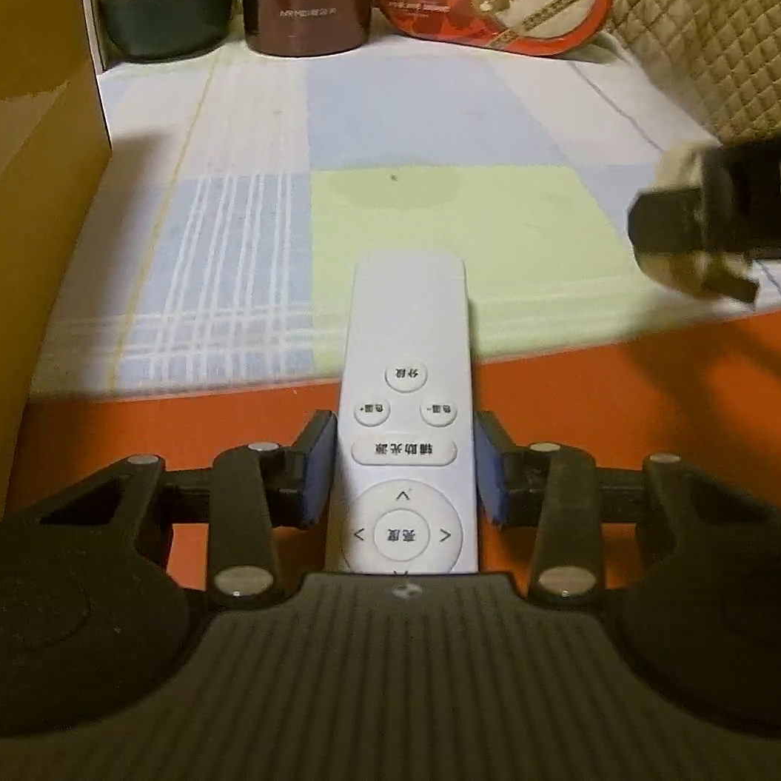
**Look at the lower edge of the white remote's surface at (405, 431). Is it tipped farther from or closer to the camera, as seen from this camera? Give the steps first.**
Normal (right, down, forward): [-0.03, -0.52, -0.85]
Result: Closer

